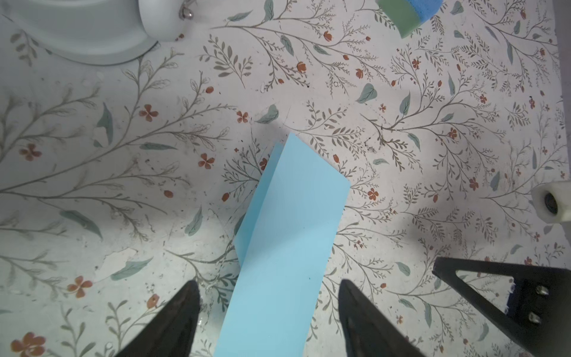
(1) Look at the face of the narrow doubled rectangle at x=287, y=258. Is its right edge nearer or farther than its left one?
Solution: Farther
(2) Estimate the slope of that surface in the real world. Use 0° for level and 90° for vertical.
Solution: 9 degrees
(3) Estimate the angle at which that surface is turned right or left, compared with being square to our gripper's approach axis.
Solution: 27 degrees right
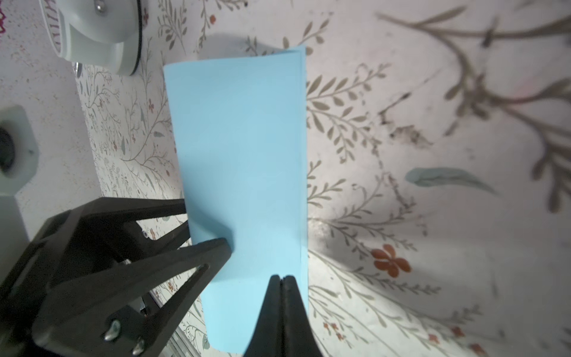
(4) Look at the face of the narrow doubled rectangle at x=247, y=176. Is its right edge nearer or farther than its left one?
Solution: Nearer
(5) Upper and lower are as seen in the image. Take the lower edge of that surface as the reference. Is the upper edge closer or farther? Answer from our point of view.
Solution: Closer
